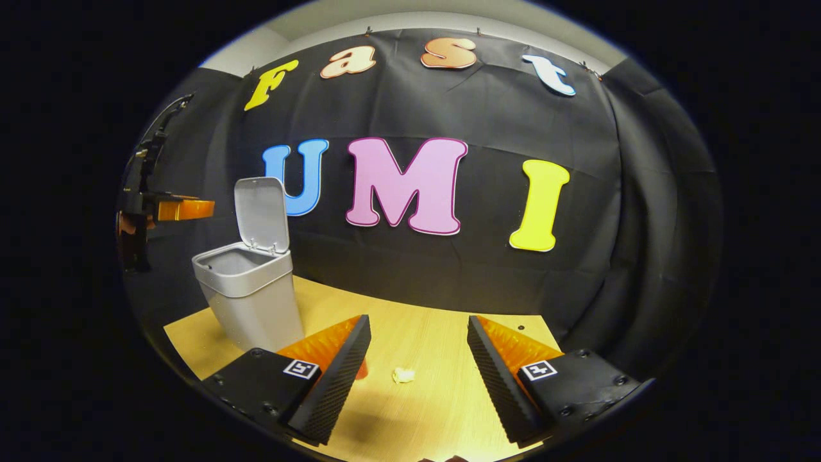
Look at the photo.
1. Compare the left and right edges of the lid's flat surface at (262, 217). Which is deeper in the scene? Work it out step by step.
Normal (right, down, forward): [-0.15, 0.26, -0.95]
Result: the left edge
